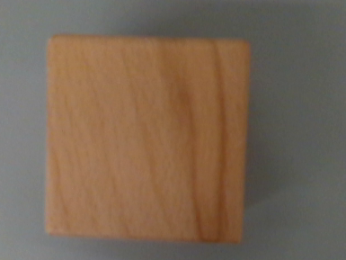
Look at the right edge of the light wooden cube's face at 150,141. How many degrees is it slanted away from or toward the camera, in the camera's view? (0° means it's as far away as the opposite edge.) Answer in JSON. {"direction": "toward", "degrees": 2}
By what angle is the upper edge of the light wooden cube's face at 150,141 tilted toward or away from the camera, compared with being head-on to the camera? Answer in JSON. {"direction": "away", "degrees": 2}
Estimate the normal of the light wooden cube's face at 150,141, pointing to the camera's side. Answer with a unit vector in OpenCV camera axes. [0.00, -0.05, -1.00]
